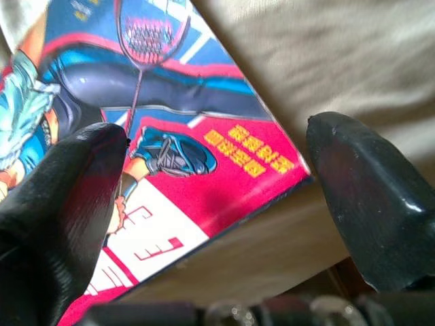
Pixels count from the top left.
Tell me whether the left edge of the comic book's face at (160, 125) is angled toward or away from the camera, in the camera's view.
away
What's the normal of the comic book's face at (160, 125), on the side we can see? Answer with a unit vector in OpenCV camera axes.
(-0.35, 0.00, -0.94)
